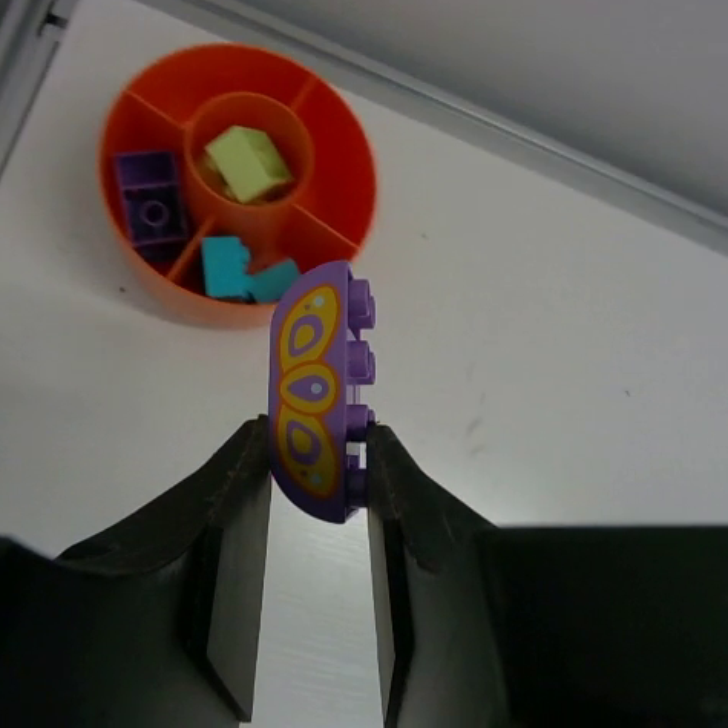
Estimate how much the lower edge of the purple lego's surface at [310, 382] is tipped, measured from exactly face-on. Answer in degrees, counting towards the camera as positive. 7
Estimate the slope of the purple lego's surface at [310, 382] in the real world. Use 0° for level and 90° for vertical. 42 deg
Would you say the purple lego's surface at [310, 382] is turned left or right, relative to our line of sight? left
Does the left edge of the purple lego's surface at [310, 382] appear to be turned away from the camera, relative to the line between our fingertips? yep
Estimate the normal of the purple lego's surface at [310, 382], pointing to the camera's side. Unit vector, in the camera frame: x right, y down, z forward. (-0.42, -0.14, -0.90)
